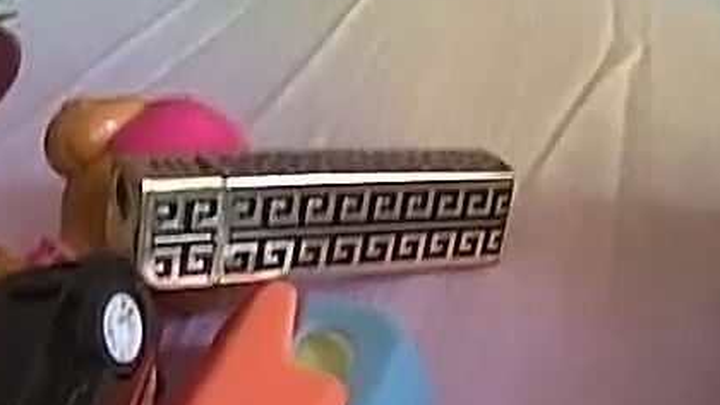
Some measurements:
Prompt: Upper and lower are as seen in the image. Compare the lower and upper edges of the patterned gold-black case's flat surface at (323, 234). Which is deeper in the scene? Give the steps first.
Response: Normal (right, down, forward): x=0.51, y=0.35, z=-0.79
Result: lower

